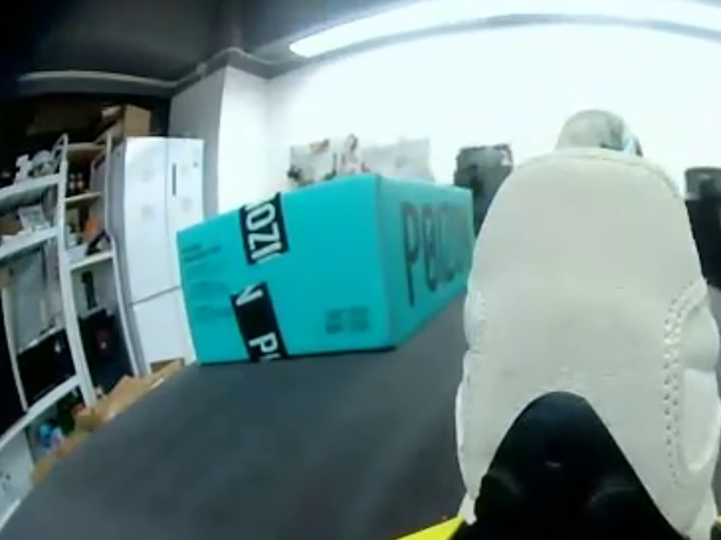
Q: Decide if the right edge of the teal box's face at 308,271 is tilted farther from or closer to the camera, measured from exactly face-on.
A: Closer to the camera
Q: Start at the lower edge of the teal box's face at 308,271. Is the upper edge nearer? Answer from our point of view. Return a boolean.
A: True
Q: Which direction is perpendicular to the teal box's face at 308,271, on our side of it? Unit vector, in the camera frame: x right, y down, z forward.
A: [-0.42, 0.15, -0.89]
